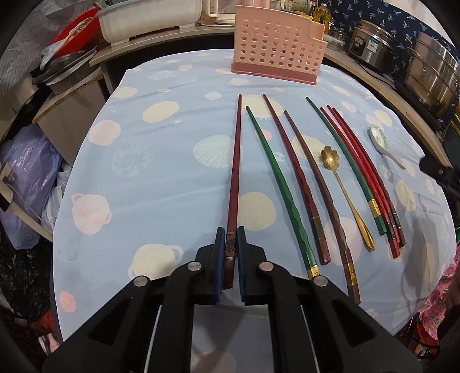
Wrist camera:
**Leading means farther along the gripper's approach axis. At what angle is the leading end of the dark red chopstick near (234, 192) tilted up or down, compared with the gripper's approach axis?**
Up by 41 degrees

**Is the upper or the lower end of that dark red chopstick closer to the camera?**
The lower end

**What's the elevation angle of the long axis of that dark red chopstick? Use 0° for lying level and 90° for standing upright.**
1 degree

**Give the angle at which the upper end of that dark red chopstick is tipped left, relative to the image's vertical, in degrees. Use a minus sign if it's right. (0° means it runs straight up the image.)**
-4

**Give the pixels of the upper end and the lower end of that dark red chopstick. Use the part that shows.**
(240, 94) and (227, 289)

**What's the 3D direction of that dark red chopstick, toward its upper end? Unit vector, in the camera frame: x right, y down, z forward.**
[0.07, -0.83, 0.55]

